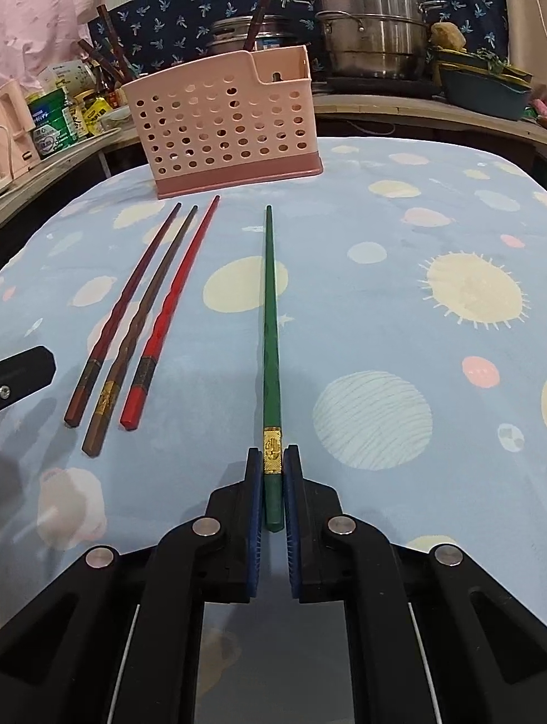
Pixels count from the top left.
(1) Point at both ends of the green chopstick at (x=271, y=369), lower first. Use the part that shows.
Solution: (x=274, y=532) and (x=268, y=205)
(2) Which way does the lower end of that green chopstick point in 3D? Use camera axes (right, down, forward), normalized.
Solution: [0.02, 0.75, -0.66]
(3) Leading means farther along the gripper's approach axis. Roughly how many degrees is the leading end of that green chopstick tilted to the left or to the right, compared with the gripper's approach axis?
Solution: 2° to the left
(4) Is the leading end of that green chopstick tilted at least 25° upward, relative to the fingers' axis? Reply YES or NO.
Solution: YES
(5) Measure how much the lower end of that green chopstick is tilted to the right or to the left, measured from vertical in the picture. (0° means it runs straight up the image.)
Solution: 1° to the right
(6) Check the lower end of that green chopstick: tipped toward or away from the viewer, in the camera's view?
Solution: toward the viewer
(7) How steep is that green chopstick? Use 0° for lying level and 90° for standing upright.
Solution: 1°
